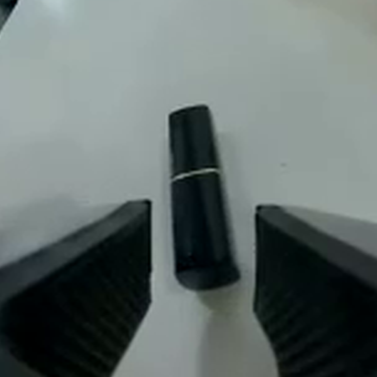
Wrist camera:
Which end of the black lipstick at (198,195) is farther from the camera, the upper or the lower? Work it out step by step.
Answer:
Ends: upper (189,106); lower (209,289)
Axis, lower to upper (right, down, forward): x=-0.08, y=-0.85, z=0.53
Result: the upper end
